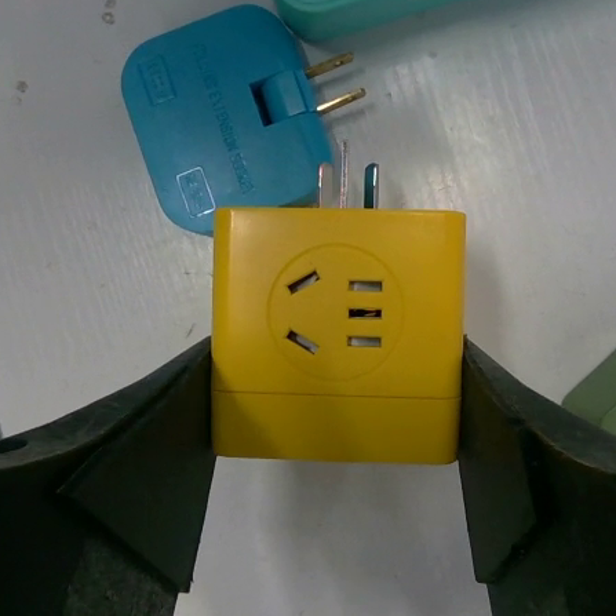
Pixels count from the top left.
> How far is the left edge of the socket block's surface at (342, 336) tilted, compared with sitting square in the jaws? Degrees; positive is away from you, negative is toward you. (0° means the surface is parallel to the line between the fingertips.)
1
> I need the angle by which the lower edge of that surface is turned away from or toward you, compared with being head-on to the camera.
7 degrees away from me
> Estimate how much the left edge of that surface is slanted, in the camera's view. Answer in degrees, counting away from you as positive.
3
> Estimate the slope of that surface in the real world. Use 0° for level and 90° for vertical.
1 degree
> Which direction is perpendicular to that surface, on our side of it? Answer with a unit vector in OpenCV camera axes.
[-0.12, 0.07, -0.99]
